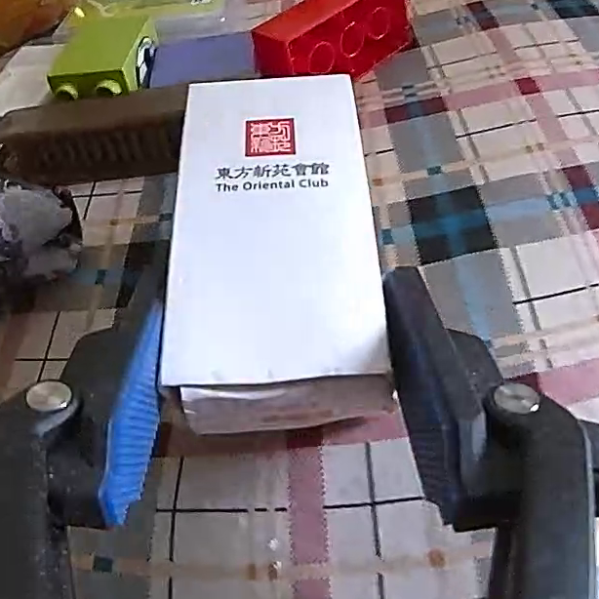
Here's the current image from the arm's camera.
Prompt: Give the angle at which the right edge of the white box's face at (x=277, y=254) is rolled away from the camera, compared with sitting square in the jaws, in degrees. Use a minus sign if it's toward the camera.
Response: -4

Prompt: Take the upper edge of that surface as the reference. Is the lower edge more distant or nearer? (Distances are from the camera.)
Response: Nearer.

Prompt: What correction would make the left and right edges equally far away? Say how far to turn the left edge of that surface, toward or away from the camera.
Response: Turn it 4 degrees toward the camera.

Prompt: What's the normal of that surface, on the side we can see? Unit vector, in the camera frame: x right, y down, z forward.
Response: (-0.04, -0.45, -0.89)

